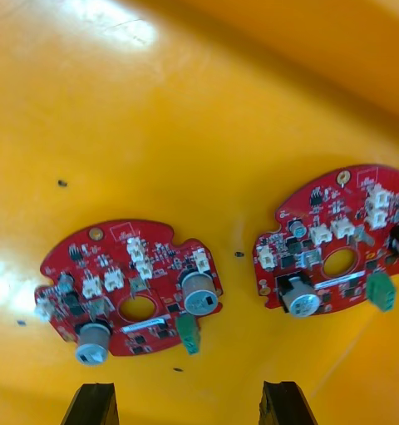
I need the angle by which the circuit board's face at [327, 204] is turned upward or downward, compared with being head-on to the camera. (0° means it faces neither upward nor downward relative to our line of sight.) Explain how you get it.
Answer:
Normal (right, down, forward): (0.16, 0.46, -0.87)
Result: Downward by 30°
